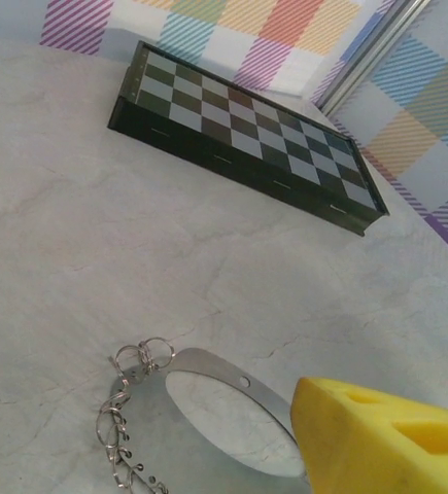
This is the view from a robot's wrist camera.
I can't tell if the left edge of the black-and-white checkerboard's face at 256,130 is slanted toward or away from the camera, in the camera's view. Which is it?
Toward the camera
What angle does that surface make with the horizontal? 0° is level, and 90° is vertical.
0°
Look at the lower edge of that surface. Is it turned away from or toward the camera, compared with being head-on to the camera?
Toward the camera
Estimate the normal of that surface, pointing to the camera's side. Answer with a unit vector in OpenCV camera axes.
[0.51, -0.62, -0.59]
